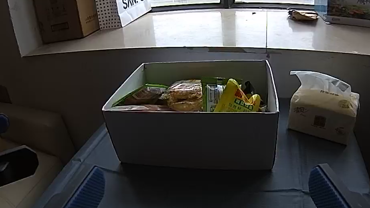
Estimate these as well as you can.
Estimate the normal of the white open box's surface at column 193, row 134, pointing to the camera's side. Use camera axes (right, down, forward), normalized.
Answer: x=-0.21, y=0.52, z=-0.83
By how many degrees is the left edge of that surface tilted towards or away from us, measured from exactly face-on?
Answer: Away by 13°
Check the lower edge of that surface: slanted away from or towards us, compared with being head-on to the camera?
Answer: Away
